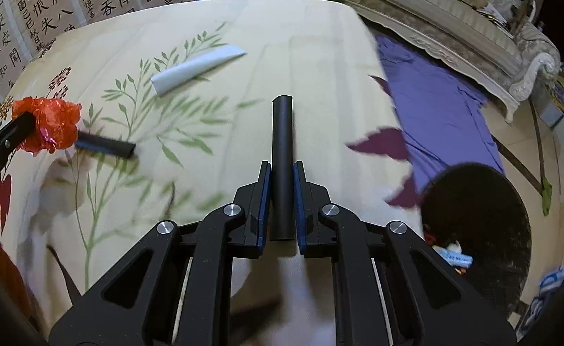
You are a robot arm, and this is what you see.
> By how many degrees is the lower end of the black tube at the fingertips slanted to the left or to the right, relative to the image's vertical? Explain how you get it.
Ends: lower column 282, row 240; upper column 283, row 95
Result: 0°
